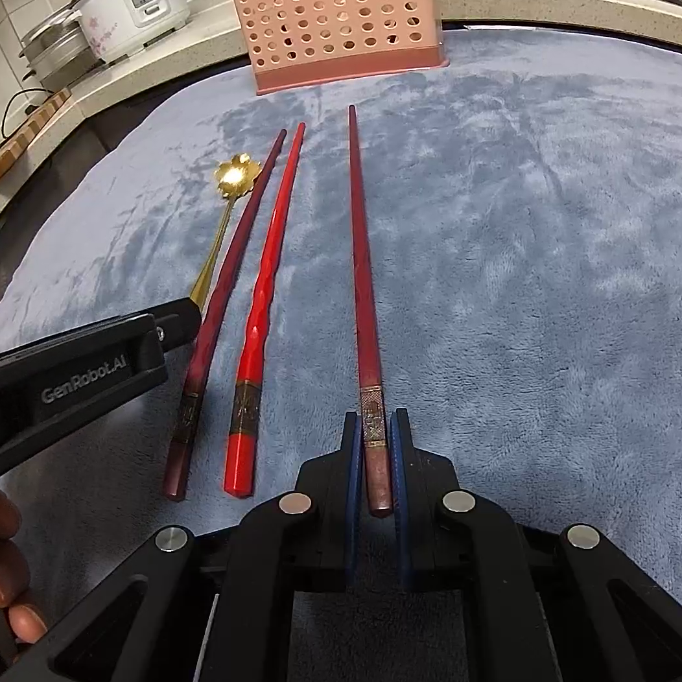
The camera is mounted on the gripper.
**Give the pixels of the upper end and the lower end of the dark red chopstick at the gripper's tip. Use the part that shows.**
(351, 105) and (381, 516)

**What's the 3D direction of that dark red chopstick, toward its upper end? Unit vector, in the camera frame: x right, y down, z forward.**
[-0.02, -0.82, 0.57]

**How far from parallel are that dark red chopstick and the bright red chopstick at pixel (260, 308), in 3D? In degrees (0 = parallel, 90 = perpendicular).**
2°

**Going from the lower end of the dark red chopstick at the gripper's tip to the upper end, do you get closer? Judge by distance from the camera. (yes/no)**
no

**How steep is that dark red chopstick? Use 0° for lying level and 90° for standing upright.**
1°

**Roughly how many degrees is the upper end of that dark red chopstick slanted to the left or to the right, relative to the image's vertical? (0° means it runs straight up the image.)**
left by 4°

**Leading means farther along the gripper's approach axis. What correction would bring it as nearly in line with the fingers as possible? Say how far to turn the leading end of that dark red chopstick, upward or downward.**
turn it down by 38°

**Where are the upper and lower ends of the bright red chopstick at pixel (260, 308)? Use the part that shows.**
(303, 123) and (236, 497)

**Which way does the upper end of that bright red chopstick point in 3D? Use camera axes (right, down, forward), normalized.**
[0.02, -0.83, 0.56]

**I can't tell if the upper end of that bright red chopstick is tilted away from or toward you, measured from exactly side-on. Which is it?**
away

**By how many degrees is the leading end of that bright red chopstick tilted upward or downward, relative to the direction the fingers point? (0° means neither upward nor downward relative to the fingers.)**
up by 39°

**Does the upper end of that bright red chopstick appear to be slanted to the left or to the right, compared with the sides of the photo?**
right

